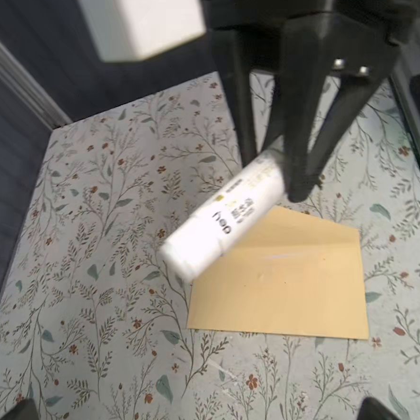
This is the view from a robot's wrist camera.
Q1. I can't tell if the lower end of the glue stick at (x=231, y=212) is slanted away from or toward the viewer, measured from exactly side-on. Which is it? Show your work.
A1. Ends: lower (x=173, y=270); upper (x=292, y=152)
Axis, upper to lower (right, down, forward): [-0.70, 0.63, -0.34]
Result: toward the viewer

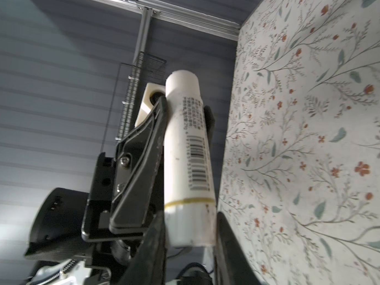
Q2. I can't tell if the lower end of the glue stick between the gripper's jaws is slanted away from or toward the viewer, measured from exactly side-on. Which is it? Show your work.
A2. Ends: lower (x=194, y=248); upper (x=181, y=70)
Axis, upper to lower (right, down, forward): [0.08, 0.91, -0.41]
Result: toward the viewer

